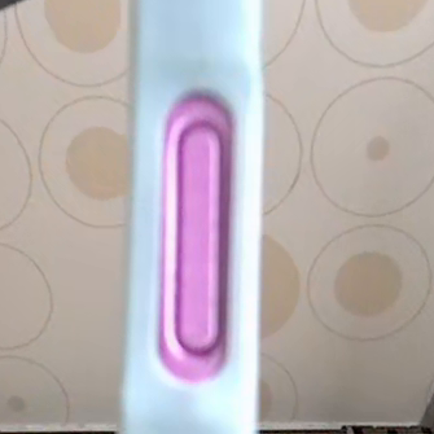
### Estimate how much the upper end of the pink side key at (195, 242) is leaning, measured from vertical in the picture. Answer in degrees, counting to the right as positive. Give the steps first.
Ends: upper (199, 92); lower (192, 384)
Result: 2

